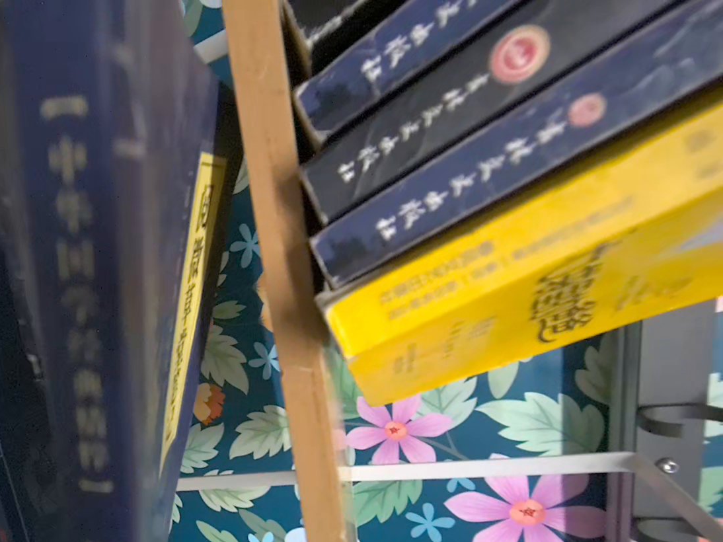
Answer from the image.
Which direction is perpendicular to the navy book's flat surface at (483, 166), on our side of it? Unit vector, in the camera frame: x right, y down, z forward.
[0.13, 0.15, -0.98]
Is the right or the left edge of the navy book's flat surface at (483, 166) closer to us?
Left
